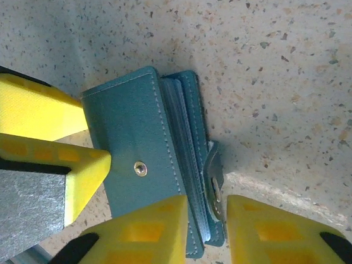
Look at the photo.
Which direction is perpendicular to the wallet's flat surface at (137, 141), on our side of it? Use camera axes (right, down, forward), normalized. x=-0.56, y=0.20, z=-0.80
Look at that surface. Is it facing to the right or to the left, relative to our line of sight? To the left
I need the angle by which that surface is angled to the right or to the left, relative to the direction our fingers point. 29° to the left
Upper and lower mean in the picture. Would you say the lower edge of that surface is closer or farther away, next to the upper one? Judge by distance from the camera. Farther away
